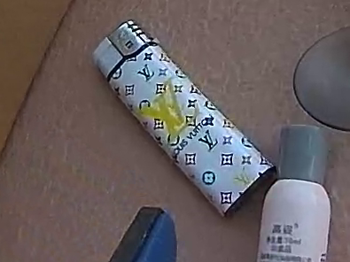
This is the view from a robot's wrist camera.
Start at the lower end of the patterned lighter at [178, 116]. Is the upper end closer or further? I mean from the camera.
Further.
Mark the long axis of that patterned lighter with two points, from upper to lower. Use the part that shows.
[110, 33] and [249, 196]
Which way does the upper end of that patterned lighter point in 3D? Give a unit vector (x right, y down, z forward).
[-0.57, -0.68, 0.46]
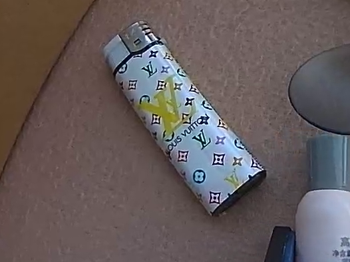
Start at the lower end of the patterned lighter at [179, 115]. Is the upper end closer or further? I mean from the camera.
Further.
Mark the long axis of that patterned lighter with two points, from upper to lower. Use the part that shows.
[121, 31] and [241, 197]
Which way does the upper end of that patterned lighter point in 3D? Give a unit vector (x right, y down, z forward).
[-0.52, -0.72, 0.46]
